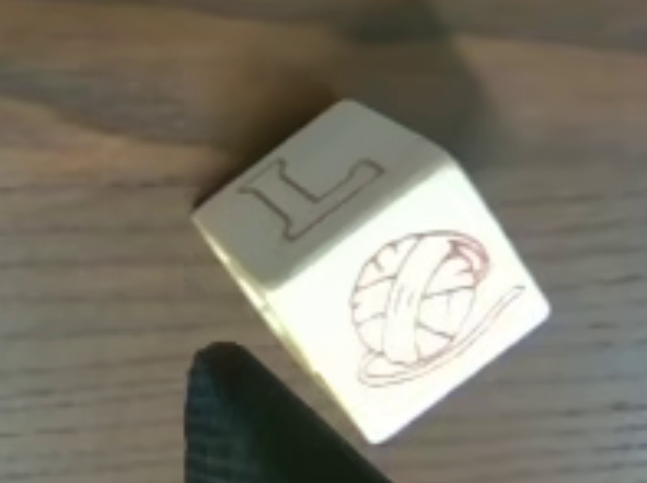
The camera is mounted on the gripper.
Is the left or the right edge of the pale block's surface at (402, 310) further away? the right edge
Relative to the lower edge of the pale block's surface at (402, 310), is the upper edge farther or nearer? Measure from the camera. nearer
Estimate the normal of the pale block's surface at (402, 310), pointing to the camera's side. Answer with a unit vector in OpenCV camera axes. x=0.43, y=0.35, z=-0.84
